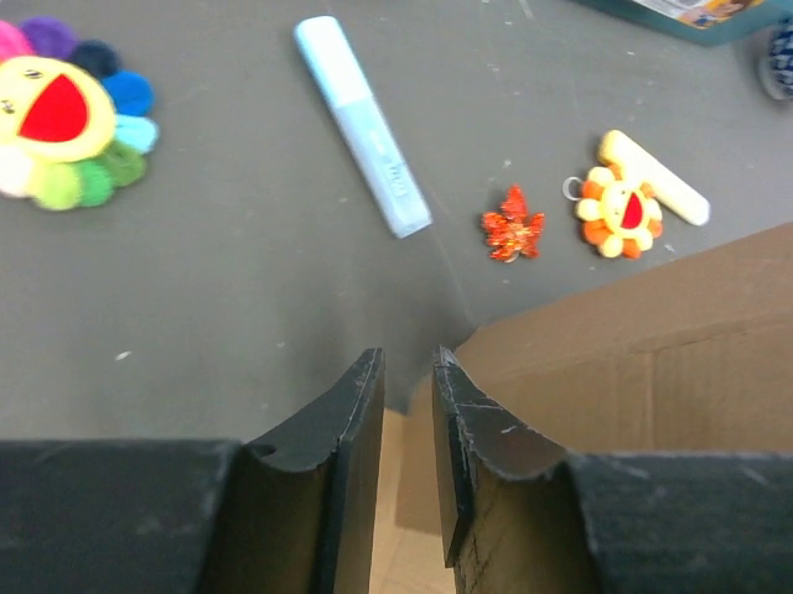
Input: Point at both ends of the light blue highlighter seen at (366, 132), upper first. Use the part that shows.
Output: (308, 18) and (416, 231)
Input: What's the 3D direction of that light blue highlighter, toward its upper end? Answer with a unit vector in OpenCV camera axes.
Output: [-0.46, -0.88, -0.10]
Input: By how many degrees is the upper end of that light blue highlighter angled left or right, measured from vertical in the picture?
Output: Left by 27°.
